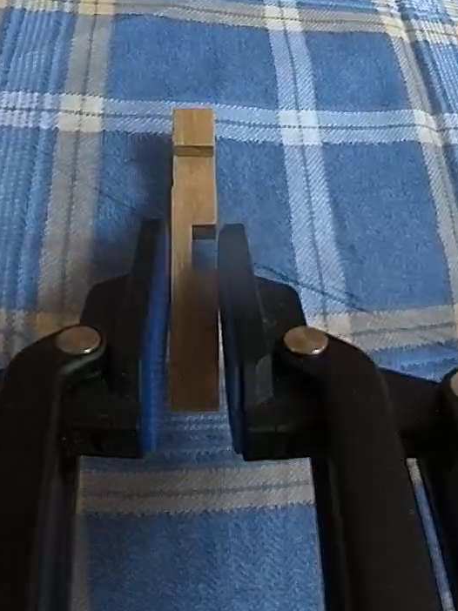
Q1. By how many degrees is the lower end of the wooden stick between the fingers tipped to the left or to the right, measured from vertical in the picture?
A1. 0°.

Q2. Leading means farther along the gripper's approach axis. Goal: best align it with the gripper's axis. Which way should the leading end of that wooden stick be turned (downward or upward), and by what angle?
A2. Turn it 35° downward.

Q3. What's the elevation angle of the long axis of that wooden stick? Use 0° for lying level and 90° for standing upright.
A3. 4°.

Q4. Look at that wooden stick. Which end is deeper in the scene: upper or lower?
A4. The upper end.

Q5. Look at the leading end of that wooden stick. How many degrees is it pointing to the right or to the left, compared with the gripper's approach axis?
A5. 0°.

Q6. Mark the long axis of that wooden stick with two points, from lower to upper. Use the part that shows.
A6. (192, 411) and (191, 108)

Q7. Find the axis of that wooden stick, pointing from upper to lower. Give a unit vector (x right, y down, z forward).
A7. [0.04, 0.95, -0.31]

